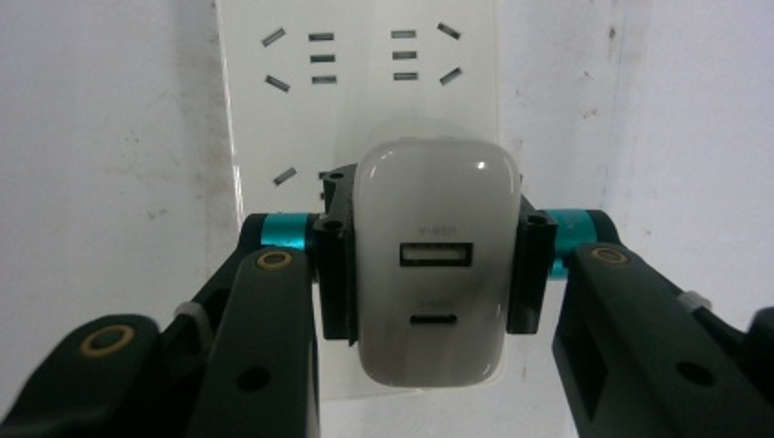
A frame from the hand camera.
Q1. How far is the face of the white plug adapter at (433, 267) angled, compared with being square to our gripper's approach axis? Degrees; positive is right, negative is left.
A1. -1

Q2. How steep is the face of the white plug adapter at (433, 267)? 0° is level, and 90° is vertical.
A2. 11°

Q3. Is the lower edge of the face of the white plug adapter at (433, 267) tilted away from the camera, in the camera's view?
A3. yes

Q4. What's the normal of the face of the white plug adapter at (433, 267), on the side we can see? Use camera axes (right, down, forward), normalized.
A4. [-0.02, 0.28, -0.96]

